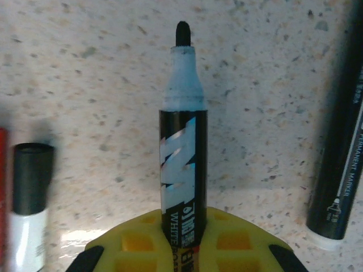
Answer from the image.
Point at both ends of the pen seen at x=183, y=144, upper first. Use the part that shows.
x=184, y=21 and x=182, y=271
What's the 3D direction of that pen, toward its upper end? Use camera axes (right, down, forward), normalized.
(0.01, -1.00, -0.10)
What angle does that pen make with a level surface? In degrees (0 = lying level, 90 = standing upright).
5°.
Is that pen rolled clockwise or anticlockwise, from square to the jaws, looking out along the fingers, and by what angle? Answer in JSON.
{"direction": "clockwise", "degrees": 1}
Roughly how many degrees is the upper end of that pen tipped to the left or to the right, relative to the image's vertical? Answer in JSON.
{"direction": "right", "degrees": 1}
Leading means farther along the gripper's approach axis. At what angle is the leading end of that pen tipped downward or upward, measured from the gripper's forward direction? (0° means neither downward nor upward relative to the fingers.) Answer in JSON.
{"direction": "up", "degrees": 70}
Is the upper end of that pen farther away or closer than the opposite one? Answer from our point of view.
Closer.
